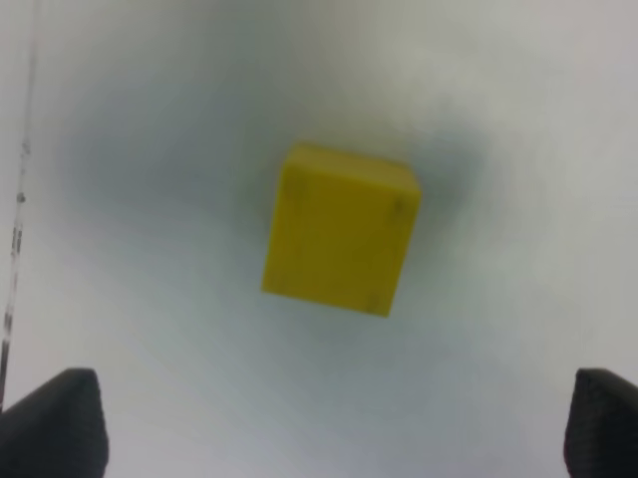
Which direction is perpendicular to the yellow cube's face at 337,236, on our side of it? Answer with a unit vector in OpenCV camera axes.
[-0.04, 0.38, -0.92]

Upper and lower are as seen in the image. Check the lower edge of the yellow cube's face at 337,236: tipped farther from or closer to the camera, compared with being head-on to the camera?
farther

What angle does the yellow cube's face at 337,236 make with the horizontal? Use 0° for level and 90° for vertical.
4°

